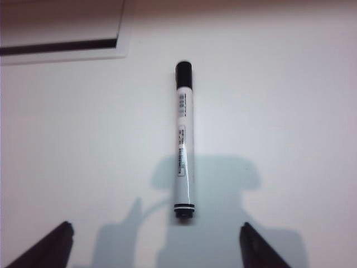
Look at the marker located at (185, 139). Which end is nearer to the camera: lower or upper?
The lower end

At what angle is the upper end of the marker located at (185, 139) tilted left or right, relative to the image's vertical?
0 degrees

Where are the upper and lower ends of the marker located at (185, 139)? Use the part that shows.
(185, 61) and (185, 218)

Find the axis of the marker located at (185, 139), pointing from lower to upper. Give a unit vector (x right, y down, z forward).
[0.01, -0.91, 0.41]

